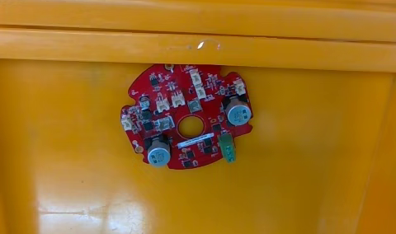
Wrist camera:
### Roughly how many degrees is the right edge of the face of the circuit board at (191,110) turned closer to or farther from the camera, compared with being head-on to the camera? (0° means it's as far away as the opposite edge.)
7° farther from the camera

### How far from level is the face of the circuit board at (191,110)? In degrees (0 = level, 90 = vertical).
8°

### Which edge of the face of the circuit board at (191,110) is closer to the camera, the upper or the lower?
the upper edge

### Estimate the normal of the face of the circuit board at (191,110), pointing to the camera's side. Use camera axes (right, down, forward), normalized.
(0.13, 0.48, -0.87)

